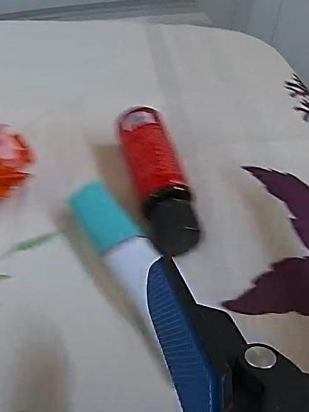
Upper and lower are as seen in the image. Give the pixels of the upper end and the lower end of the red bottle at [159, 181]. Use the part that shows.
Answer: [132, 108] and [183, 254]
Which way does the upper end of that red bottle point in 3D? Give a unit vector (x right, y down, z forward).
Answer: [-0.26, -0.81, 0.52]
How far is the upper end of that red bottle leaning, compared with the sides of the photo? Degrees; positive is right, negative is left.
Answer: -19
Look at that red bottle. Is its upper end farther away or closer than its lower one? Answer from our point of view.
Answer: farther away
